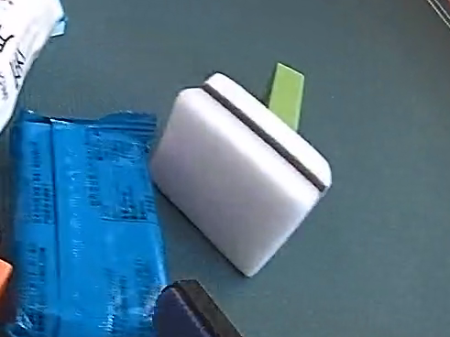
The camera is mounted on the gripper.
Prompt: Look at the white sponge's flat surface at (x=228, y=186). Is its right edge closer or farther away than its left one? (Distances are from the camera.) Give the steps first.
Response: Normal (right, down, forward): x=-0.56, y=0.43, z=-0.71
Result: closer

